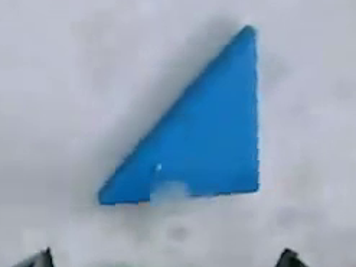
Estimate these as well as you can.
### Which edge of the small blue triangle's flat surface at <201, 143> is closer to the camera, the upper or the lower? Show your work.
Normal (right, down, forward): (0.08, 0.35, -0.93)
Result: upper

